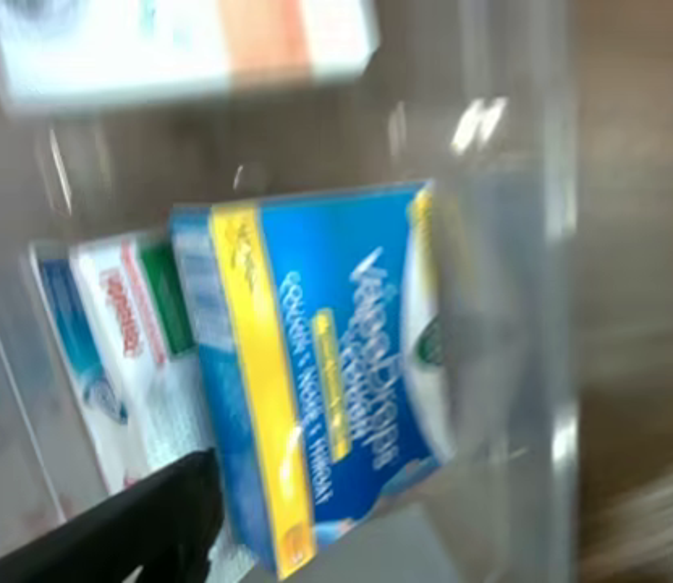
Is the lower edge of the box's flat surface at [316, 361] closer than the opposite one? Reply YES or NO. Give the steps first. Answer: Normal (right, down, forward): (0.53, 0.18, -0.83)
Result: NO
